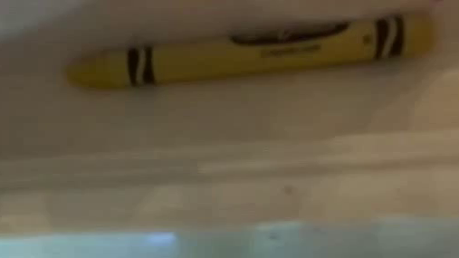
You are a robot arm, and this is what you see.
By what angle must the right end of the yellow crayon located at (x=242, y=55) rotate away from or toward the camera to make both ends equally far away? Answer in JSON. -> {"turn": "none", "degrees": 0}
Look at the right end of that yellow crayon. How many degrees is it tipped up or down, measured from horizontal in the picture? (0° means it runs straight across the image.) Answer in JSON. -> {"direction": "up", "degrees": 6}
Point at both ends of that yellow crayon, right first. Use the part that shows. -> (x=434, y=33) and (x=67, y=75)
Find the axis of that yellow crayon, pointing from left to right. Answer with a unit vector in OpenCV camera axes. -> x=1.00, y=-0.07, z=-0.02
